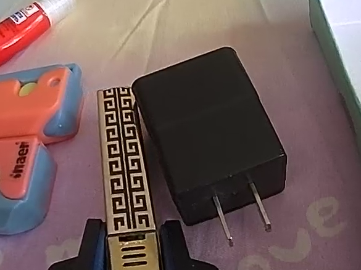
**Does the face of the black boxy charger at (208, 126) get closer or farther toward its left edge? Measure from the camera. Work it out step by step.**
Normal (right, down, forward): (-0.18, -0.52, -0.83)
Result: farther

